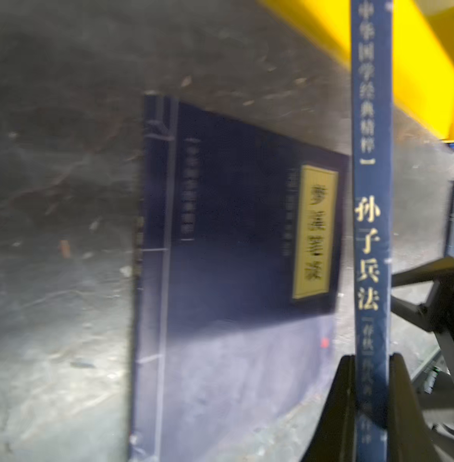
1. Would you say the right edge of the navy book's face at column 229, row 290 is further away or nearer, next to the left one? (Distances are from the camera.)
Further away
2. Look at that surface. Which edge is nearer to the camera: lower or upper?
Upper
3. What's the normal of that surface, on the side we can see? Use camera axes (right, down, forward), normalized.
(0.42, 0.11, -0.90)
